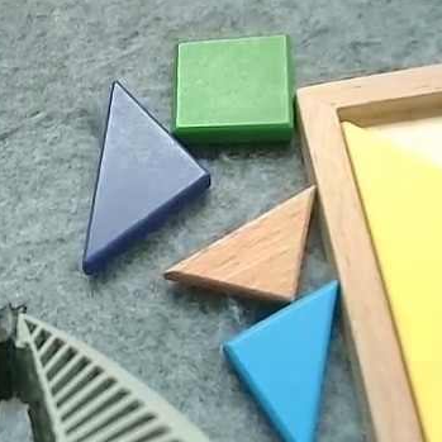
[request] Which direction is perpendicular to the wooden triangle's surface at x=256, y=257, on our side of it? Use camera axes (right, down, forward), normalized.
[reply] (0.02, -0.39, -0.92)
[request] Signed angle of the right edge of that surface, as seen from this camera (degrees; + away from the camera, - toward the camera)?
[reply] 4
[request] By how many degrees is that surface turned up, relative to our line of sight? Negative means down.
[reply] 20
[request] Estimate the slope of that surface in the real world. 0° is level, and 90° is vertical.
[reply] 0°
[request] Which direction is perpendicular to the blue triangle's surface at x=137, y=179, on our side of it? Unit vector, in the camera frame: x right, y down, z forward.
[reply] (0.02, -0.39, -0.92)
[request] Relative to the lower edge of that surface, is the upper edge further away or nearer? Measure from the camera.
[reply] further away
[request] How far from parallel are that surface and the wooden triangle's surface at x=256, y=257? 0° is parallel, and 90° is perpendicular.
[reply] 0°
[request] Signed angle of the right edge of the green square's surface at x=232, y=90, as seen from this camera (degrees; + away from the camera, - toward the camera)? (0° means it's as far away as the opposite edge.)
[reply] 0
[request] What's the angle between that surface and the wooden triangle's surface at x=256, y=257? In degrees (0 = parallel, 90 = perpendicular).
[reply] 1°
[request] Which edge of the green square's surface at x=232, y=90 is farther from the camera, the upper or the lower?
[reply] upper
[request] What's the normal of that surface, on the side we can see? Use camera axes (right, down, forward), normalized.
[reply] (0.00, -0.39, -0.92)
